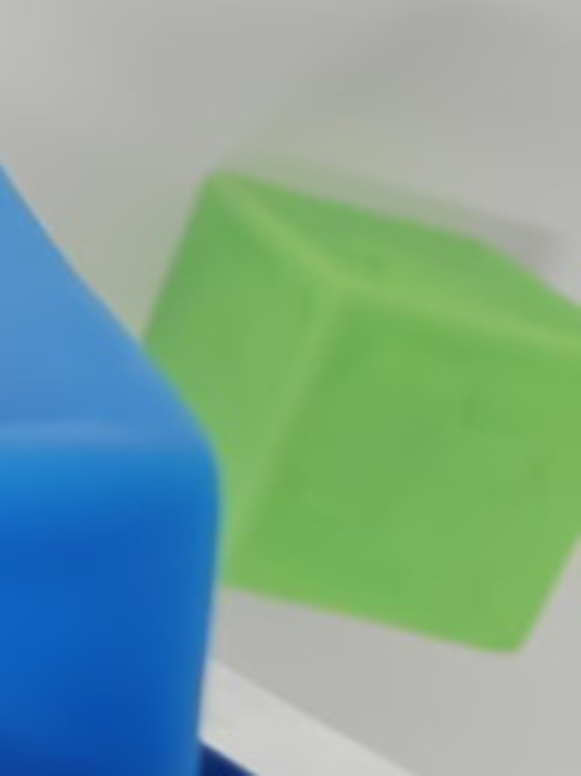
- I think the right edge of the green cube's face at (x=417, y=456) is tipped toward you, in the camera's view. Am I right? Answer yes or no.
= no
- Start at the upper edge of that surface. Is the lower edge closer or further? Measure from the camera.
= further
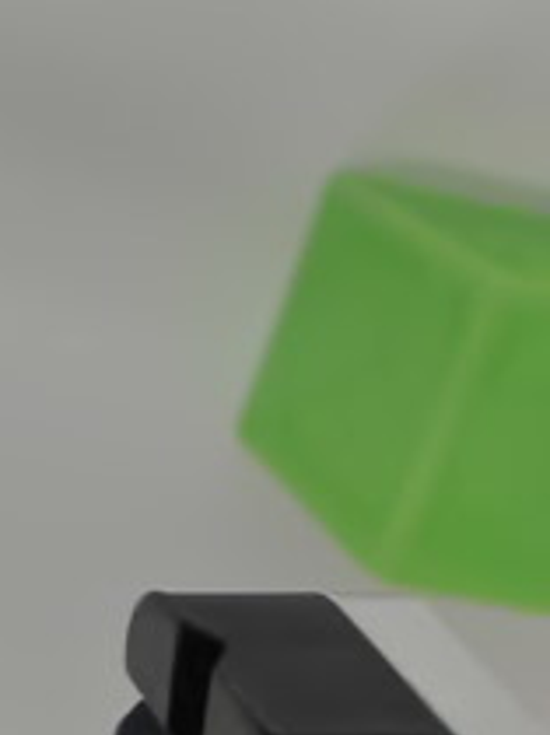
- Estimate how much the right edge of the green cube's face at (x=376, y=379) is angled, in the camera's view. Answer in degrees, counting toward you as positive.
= 56
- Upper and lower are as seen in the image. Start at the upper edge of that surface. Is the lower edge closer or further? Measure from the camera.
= closer
